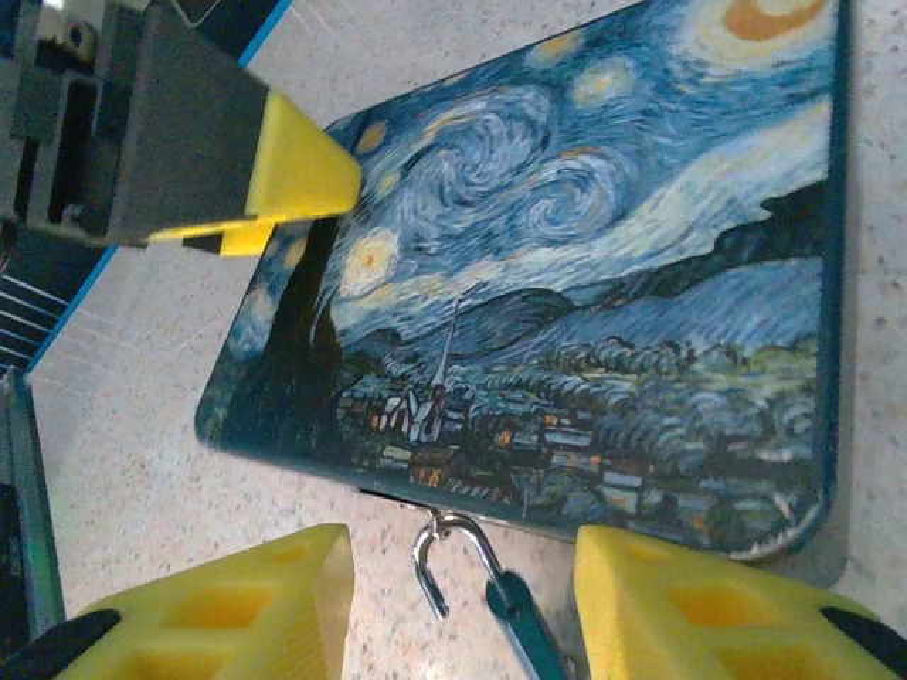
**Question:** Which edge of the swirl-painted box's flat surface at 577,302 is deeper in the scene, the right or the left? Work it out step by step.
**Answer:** Normal (right, down, forward): [-0.58, -0.38, -0.72]
Result: the left edge

